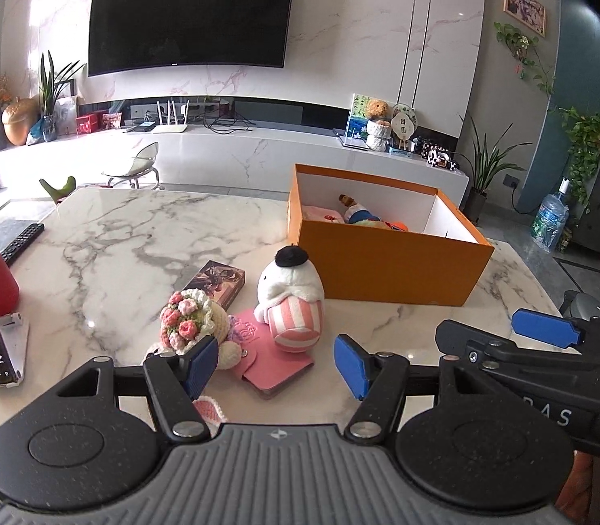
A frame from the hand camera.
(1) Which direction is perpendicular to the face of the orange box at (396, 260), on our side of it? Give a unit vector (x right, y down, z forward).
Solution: x=0.05, y=0.59, z=-0.81
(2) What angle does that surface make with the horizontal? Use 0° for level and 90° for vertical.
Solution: 89°
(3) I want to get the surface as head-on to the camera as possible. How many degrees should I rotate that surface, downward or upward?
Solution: turn it upward by 38°
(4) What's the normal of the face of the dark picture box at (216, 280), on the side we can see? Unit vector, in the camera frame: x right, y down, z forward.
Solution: x=0.15, y=-0.79, z=-0.59
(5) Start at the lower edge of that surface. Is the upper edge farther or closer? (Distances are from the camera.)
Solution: farther
